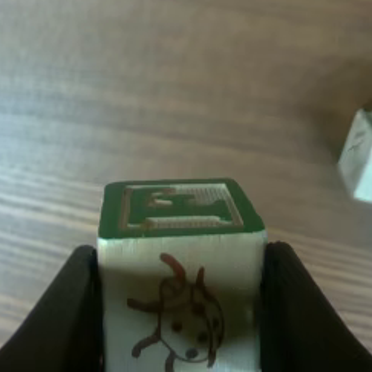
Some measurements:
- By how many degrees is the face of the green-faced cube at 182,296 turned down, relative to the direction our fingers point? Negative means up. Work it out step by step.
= Normal (right, down, forward): (0.06, 0.37, -0.93)
Fingers: (0.00, -0.59, 0.81)
Result: -15
